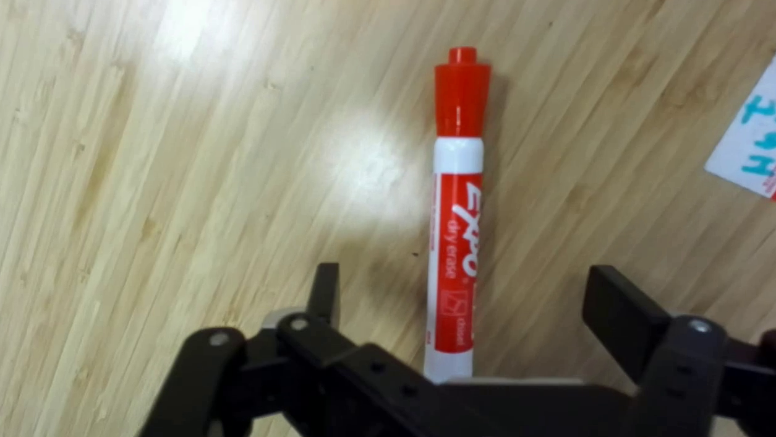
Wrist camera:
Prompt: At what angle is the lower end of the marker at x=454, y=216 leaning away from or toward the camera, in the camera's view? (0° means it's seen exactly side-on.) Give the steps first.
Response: Ends: lower x=444, y=383; upper x=464, y=47
Axis, upper to lower (right, down, forward): [-0.03, 0.98, 0.19]
Result: 12 degrees away from the camera

